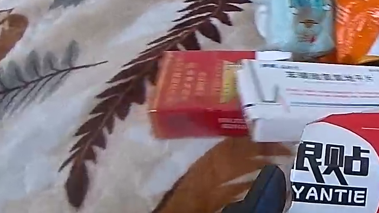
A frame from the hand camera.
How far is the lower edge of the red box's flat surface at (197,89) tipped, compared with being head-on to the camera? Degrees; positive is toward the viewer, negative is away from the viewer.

47

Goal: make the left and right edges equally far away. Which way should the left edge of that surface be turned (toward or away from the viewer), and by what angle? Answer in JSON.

{"turn": "toward", "degrees": 9}

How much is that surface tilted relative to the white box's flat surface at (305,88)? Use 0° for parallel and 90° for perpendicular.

11°

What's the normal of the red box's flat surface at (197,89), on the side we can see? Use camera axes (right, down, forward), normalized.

x=-0.14, y=-0.69, z=-0.71

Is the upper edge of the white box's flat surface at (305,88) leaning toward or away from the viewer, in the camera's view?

away

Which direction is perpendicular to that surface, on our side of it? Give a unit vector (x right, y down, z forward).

x=0.06, y=-0.72, z=-0.69

